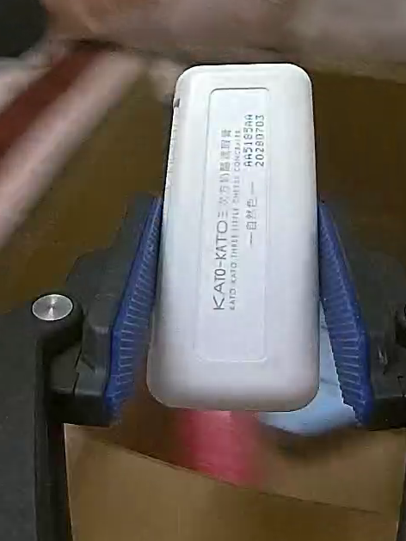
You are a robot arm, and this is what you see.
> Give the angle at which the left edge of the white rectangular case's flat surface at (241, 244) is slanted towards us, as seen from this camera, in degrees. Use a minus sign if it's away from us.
-3
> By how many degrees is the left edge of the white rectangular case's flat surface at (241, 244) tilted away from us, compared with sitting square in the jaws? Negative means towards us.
4
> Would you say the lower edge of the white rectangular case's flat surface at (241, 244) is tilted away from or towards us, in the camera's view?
Towards
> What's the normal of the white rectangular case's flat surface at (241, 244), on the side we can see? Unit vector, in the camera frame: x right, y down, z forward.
(-0.11, -0.23, -0.97)
